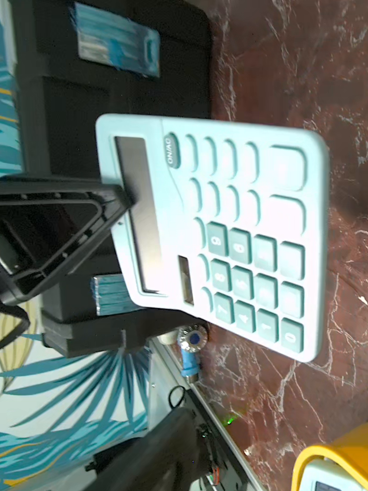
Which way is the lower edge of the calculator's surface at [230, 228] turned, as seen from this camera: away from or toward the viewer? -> away from the viewer
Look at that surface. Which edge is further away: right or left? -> the left edge
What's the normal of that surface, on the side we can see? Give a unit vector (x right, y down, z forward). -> [-0.76, 0.29, -0.58]
